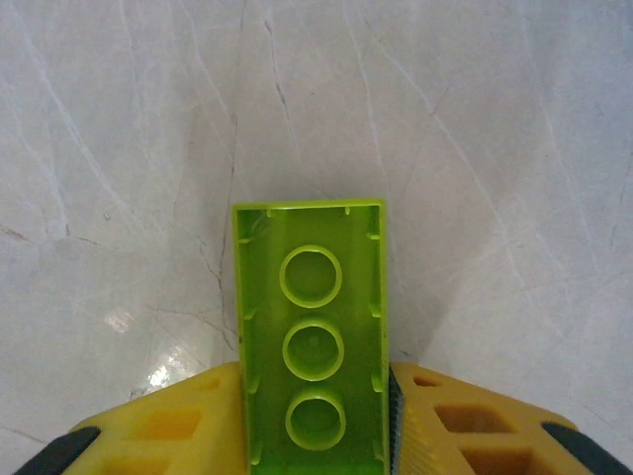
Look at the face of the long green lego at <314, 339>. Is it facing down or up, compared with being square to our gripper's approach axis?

up

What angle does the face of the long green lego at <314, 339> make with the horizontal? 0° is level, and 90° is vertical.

1 degree

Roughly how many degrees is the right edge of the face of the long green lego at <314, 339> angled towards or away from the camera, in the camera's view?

2 degrees towards the camera

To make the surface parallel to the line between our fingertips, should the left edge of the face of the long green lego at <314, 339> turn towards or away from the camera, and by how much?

turn it 1 degree towards the camera

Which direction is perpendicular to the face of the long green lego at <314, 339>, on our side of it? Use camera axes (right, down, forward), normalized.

[-0.02, 0.07, -1.00]

